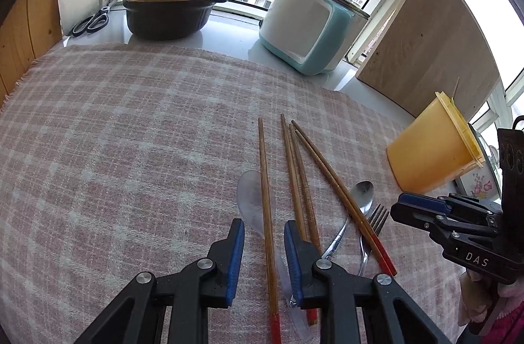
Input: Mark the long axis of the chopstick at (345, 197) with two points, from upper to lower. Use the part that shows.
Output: (290, 121) and (392, 276)
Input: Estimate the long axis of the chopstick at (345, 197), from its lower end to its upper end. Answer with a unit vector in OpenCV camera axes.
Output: (-0.52, -0.81, 0.29)
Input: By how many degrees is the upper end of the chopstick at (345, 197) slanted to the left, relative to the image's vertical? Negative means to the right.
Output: 33
